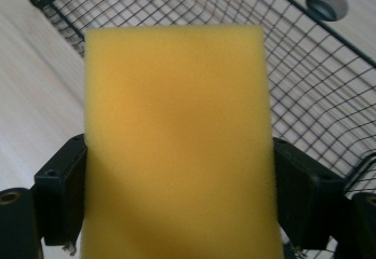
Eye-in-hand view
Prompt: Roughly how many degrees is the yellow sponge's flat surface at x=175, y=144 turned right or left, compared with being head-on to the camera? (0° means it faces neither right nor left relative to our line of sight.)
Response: 6° right

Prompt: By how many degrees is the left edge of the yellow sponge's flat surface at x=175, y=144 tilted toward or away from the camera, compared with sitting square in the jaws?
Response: 0°

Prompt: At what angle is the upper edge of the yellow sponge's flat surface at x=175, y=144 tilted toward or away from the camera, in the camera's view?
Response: 1° away

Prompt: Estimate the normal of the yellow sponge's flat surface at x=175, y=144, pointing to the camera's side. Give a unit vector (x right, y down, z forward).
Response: [0.15, -0.08, -0.99]

